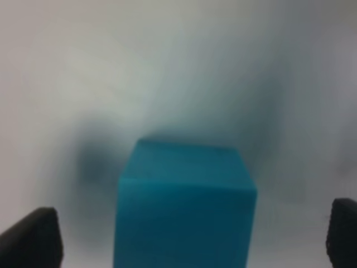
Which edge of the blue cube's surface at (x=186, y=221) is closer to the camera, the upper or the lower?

The upper edge

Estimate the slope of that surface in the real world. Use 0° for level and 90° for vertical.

1 deg

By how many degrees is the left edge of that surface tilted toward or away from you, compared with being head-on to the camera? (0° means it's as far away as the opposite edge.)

Toward me by 3 deg

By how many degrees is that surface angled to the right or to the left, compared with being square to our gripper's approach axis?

0 deg

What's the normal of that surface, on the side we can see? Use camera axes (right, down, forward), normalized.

x=0.02, y=0.20, z=-0.98

